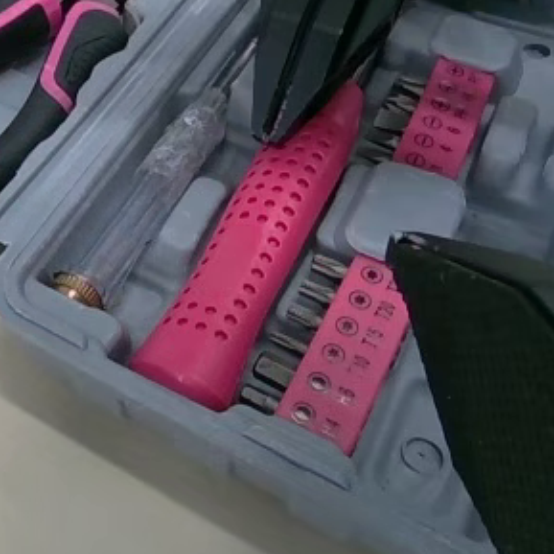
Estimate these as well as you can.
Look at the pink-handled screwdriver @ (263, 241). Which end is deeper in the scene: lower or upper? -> upper
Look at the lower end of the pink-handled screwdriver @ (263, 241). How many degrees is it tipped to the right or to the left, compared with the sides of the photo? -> left by 31 degrees
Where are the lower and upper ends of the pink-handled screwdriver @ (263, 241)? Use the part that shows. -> (172, 394) and (355, 84)
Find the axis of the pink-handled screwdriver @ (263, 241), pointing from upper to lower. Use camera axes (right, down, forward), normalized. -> (-0.41, 0.74, -0.53)
